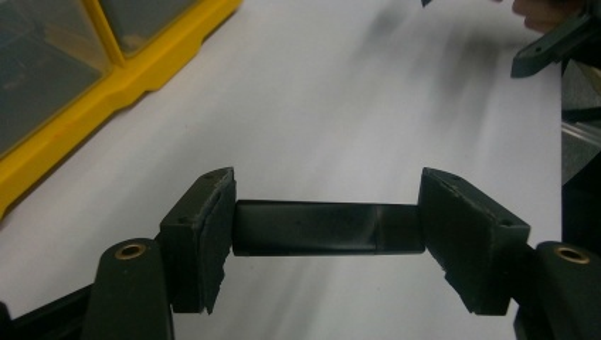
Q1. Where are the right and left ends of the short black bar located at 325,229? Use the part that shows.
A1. 423,229 and 233,228

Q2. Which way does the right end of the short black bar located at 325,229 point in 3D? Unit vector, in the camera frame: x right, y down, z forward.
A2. (1.00, 0.01, 0.03)

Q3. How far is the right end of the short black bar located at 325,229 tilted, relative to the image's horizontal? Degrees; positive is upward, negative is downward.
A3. 0

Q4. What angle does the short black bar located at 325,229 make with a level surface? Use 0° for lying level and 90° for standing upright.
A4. 6 degrees

